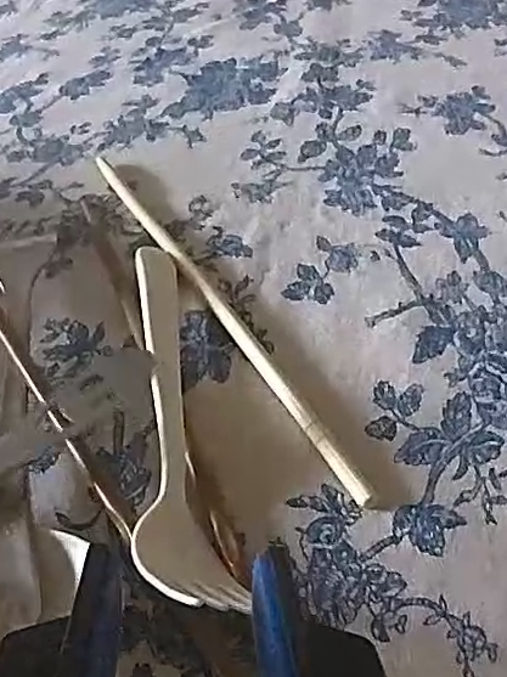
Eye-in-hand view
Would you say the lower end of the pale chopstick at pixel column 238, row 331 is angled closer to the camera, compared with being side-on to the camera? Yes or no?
yes
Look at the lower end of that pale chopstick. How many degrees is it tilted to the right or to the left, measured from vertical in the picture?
38° right
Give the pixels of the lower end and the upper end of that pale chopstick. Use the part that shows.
column 375, row 508 and column 97, row 157
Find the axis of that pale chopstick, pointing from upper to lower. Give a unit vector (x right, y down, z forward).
[0.49, 0.61, -0.62]
